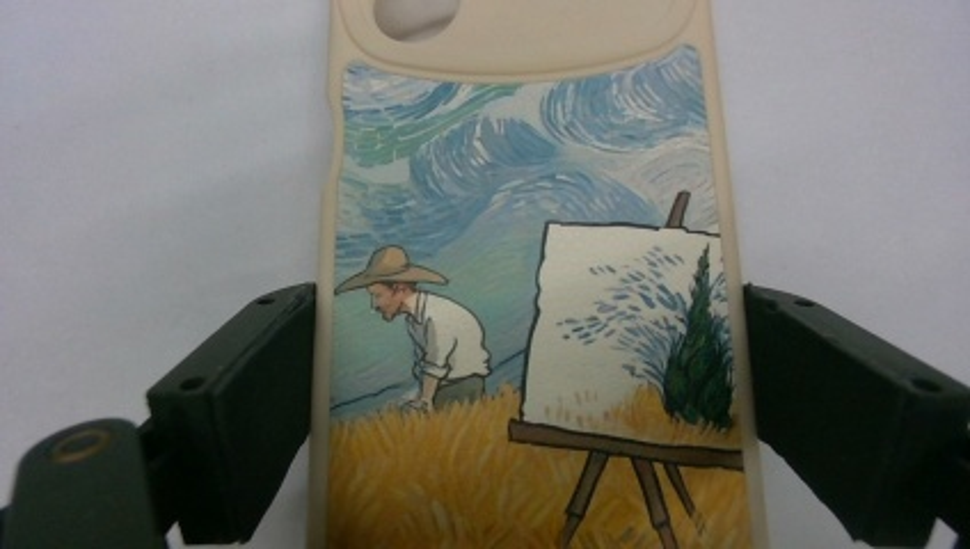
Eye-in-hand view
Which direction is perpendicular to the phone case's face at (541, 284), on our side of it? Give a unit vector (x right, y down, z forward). x=-0.01, y=-0.21, z=-0.98
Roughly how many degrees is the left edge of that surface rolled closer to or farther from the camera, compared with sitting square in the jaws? Farther from the camera by 1 degree
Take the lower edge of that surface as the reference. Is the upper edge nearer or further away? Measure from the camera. Further away
